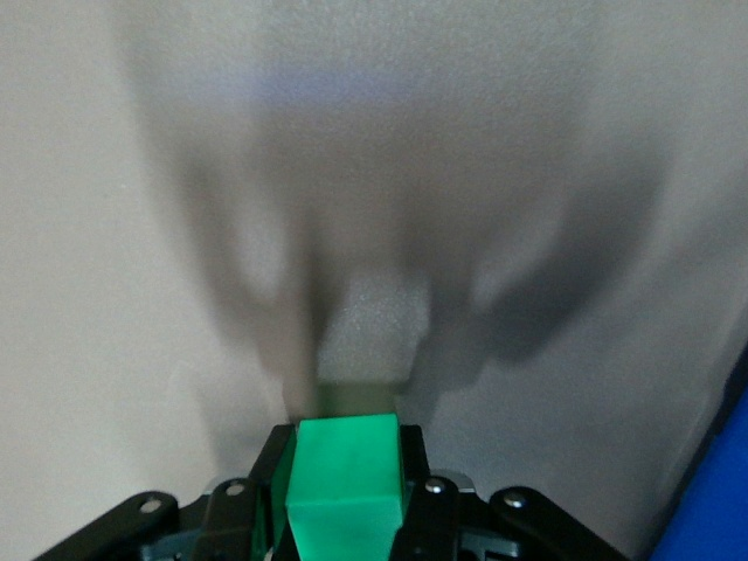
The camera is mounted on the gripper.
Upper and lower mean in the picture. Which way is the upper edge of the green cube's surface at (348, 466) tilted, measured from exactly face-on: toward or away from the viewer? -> Away
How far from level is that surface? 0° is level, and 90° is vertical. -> 89°
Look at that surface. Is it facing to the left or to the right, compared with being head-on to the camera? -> Left
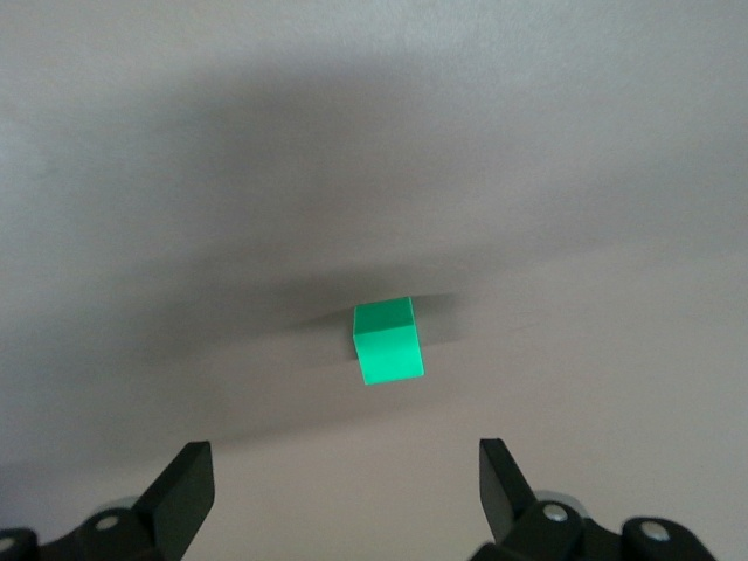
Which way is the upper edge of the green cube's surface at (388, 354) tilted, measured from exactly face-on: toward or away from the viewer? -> Toward
